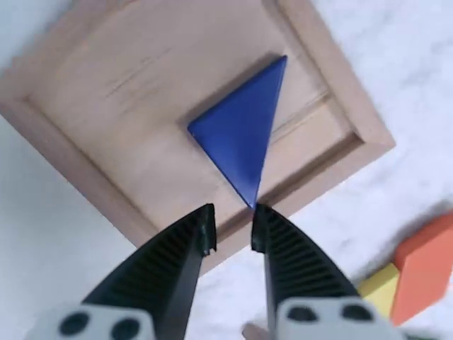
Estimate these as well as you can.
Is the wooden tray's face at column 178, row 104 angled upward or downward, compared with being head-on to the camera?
Down.
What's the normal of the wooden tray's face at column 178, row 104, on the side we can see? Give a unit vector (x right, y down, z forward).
[-0.03, 0.34, -0.94]
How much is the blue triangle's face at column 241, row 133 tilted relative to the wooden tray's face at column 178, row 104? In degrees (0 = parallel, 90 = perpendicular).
3 degrees.
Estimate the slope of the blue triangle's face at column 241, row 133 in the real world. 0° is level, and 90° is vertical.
3 degrees.
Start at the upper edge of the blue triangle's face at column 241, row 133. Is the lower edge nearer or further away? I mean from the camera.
Further away.
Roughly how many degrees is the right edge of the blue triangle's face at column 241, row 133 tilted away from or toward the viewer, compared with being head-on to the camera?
3 degrees away.
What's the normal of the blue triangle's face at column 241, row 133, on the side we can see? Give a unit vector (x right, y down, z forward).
[0.01, 0.31, -0.95]
